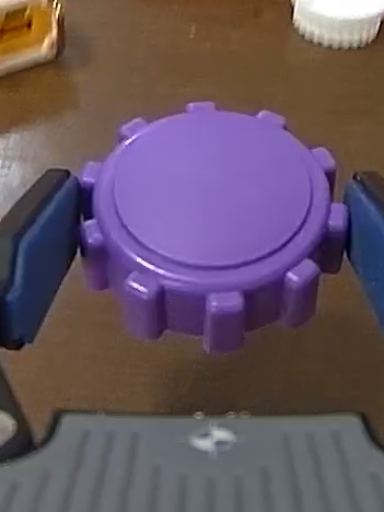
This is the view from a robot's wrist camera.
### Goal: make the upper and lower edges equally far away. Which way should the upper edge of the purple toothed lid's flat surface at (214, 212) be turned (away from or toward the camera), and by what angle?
Turn it 36° toward the camera.

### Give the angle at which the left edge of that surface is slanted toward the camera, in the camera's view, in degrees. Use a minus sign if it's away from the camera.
0

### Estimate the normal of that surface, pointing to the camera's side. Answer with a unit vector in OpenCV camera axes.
x=-0.02, y=-0.54, z=-0.84

